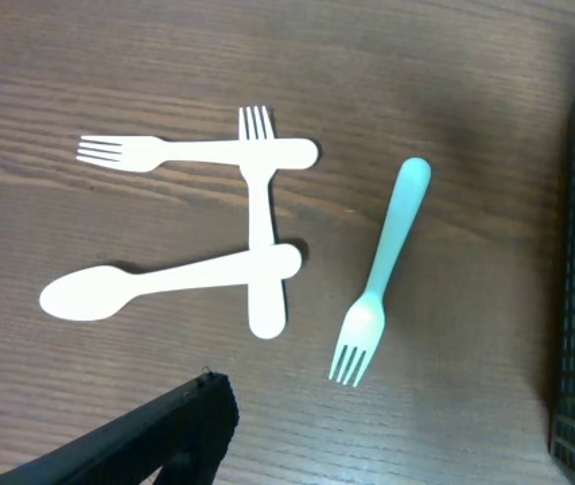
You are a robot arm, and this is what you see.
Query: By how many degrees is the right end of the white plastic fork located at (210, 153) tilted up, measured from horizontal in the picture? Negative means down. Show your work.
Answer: Ends: right (318, 153); left (76, 153)
Result: 0
